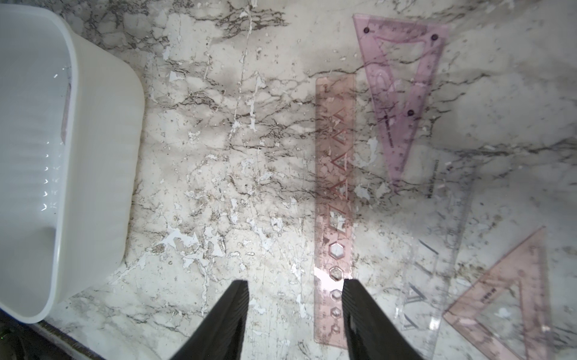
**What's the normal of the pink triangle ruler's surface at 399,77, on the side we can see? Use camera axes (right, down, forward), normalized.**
(-0.27, 0.05, -0.96)

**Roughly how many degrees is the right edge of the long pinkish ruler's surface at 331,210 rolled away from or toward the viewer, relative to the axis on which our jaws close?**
toward by 14°

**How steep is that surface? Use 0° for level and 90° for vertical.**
1°

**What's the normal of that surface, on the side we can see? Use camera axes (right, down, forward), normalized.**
(-0.25, 0.05, -0.97)

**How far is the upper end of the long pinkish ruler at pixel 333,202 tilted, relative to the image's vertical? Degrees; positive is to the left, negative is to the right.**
-2

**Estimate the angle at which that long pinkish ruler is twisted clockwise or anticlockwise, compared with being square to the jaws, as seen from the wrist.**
clockwise by 1°

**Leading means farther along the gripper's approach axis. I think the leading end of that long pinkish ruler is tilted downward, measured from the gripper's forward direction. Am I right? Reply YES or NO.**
NO

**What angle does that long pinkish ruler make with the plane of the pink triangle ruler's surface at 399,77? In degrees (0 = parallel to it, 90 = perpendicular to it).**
0°

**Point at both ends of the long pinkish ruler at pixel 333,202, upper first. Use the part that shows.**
337,75 and 327,344

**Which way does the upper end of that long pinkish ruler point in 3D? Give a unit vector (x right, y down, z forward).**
(0.03, -1.00, -0.06)

